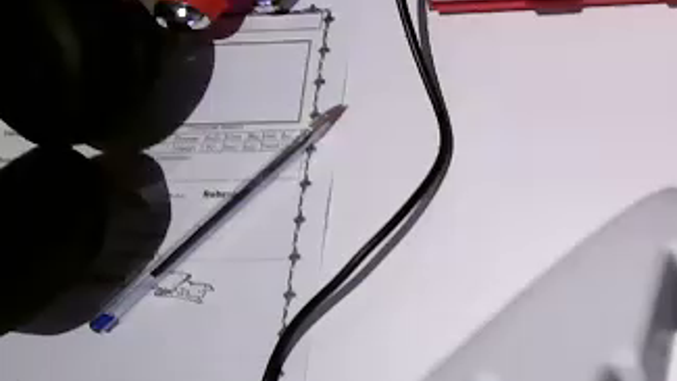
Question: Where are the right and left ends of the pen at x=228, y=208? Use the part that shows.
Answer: x=343, y=106 and x=95, y=329

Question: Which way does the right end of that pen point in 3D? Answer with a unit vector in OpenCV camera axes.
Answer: x=0.69, y=-0.69, z=-0.25

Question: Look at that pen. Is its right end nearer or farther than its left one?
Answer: nearer

